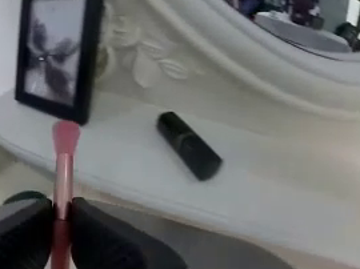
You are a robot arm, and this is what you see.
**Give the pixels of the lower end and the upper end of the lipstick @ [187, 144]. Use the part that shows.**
[215, 174] and [159, 116]

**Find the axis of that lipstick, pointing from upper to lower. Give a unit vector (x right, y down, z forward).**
(0.60, 0.62, -0.50)

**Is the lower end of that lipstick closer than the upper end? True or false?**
True.

